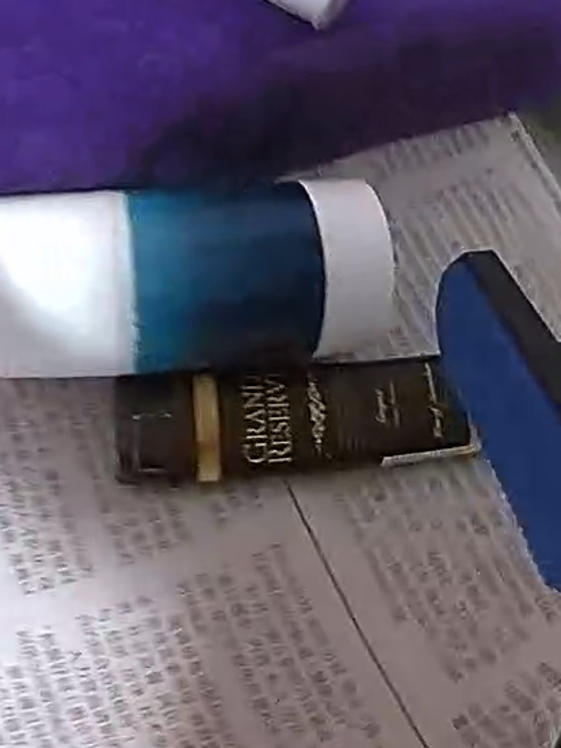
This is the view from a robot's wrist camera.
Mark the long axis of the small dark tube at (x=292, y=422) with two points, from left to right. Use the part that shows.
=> (x=114, y=433) and (x=468, y=400)
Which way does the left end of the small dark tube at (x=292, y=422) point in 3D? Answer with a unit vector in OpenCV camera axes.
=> (-0.97, 0.07, -0.22)
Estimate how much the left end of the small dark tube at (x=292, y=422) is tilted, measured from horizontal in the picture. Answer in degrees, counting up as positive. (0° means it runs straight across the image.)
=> -5
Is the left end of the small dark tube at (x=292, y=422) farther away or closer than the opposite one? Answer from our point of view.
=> closer
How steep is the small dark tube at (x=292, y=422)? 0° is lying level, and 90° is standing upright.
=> 1 degree
